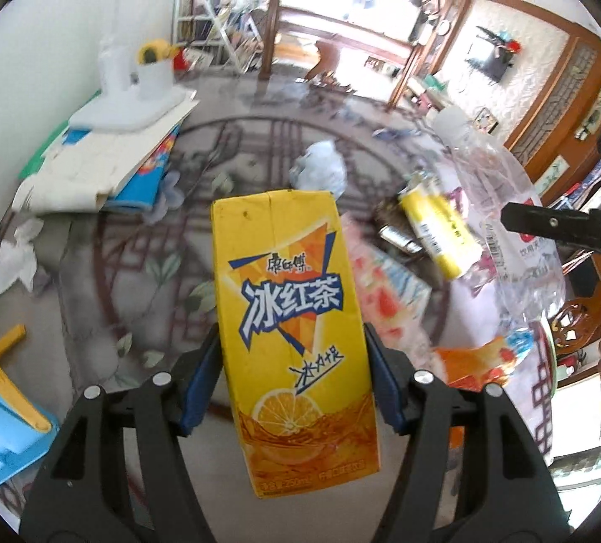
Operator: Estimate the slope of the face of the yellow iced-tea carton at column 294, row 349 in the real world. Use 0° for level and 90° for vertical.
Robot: 14°.
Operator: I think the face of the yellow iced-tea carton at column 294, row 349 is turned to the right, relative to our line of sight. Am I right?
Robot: Yes.
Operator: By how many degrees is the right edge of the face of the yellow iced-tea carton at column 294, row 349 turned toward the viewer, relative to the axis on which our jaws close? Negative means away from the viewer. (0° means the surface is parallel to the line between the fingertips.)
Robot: -8
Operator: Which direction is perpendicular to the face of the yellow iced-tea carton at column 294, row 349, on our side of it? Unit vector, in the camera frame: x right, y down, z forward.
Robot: x=0.17, y=-0.25, z=-0.95
